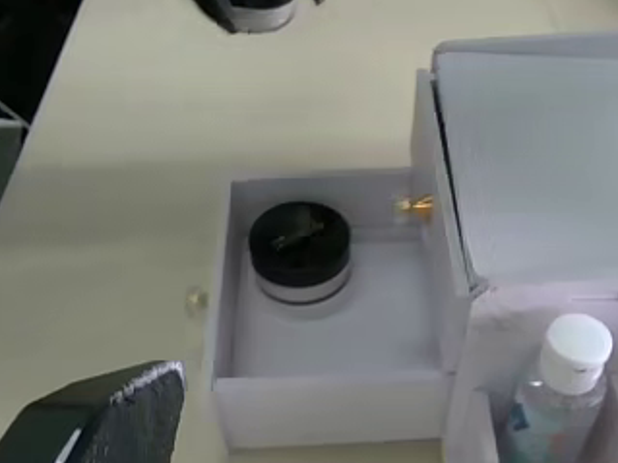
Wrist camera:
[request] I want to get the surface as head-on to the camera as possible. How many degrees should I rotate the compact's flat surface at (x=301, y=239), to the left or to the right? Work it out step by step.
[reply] Normal (right, down, forward): [-0.06, -0.60, -0.80]
Result: Turn it 5 degrees right
